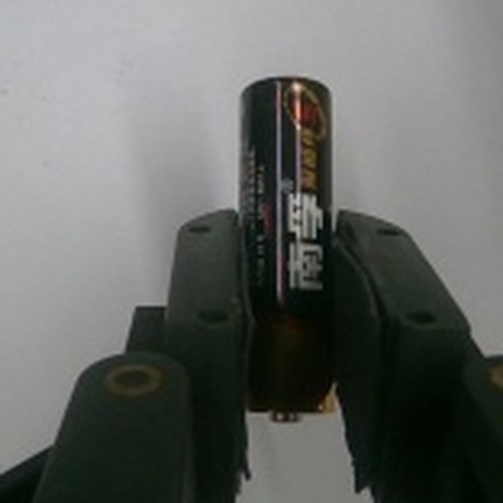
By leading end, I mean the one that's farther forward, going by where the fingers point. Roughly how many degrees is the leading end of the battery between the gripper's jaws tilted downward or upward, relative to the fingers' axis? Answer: 66 degrees up.
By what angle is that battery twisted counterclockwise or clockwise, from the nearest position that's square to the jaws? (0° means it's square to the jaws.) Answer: 2 degrees CCW.
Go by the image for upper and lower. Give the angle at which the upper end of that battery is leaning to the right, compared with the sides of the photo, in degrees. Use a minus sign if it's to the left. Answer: -2
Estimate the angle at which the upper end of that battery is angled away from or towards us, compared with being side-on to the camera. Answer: 7 degrees away.
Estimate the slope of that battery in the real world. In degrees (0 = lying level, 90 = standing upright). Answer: 2 degrees.
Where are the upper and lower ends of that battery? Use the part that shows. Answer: (283,78) and (296,420)
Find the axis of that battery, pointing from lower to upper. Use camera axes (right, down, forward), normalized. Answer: [-0.03, -0.99, 0.11]
